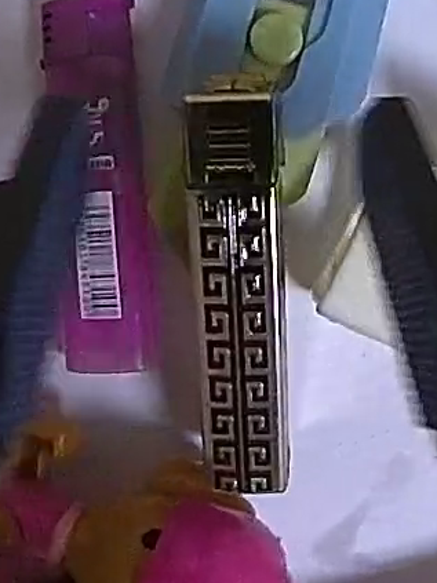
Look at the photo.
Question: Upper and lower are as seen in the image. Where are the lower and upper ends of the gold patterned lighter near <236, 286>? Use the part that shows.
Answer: <255, 494> and <217, 75>

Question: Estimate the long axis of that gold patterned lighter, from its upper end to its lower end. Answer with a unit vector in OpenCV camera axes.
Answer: [0.08, 0.94, 0.33]

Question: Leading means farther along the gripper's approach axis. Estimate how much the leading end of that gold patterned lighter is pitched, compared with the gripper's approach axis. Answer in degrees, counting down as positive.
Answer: -68

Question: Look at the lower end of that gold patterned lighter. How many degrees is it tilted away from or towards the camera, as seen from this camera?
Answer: 20 deg away from the camera.

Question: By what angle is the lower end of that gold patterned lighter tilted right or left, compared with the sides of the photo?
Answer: 5 deg right.

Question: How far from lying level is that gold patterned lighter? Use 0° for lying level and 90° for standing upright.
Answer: 13 deg.

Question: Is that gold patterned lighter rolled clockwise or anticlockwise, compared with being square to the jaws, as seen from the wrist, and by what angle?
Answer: 5 deg anticlockwise.

